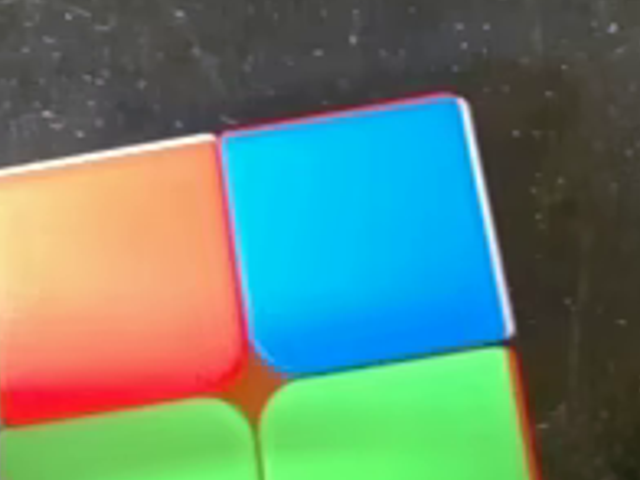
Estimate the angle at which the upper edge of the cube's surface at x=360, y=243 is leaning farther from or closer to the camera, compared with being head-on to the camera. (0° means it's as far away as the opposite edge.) 7 degrees farther.
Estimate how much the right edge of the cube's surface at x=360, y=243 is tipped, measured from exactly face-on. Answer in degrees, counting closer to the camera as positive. 2
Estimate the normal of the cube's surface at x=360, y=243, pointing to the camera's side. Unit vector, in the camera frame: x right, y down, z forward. [-0.08, -0.12, -0.99]
